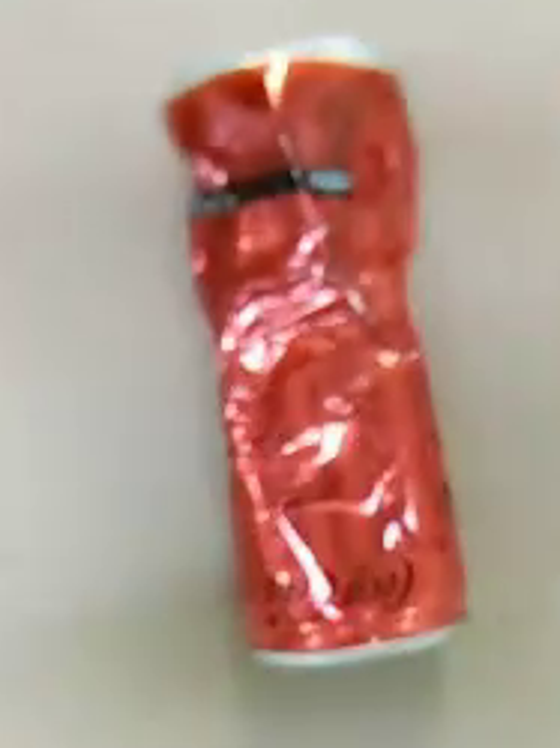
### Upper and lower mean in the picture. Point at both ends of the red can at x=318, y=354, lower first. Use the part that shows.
x=357, y=659 and x=275, y=48

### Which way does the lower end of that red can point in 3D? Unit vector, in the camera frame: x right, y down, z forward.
[0.13, 0.99, -0.02]

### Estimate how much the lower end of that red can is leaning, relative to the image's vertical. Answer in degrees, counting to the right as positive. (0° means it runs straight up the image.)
8

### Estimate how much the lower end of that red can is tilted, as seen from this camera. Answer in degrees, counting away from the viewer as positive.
-2

